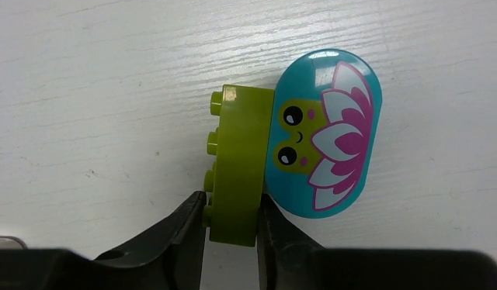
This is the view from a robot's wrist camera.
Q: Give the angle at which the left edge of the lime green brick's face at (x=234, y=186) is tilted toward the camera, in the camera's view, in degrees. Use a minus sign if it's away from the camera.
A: -7
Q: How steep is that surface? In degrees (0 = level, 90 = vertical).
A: 3°
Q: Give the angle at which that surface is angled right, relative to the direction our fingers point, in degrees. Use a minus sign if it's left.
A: -6
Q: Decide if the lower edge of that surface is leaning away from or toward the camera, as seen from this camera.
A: Away
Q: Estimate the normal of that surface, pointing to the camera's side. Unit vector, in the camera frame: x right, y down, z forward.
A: [-0.07, 0.21, -0.97]
